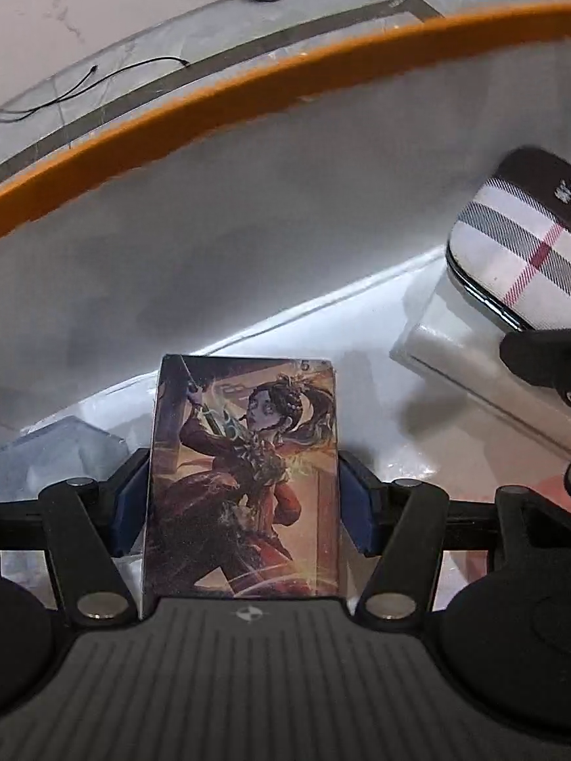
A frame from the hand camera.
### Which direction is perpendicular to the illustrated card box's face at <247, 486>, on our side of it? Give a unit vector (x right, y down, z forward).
x=0.06, y=-0.47, z=-0.88

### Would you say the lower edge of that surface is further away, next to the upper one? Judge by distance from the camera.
No.

